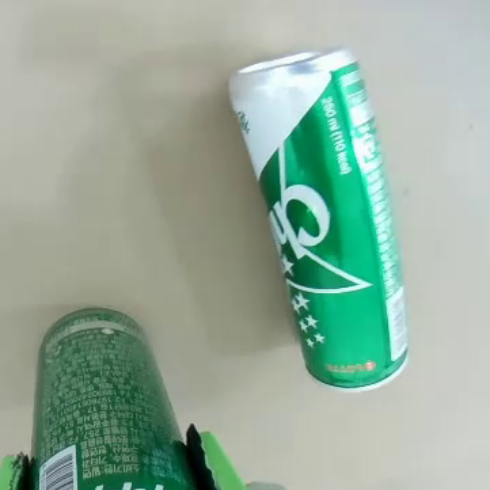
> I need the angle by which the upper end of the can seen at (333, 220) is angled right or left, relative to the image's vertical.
14 degrees left
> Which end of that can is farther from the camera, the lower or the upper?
lower
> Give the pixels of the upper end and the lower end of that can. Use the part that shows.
(279, 57) and (364, 389)
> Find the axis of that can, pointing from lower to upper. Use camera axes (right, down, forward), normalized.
x=-0.29, y=-0.88, z=-0.36
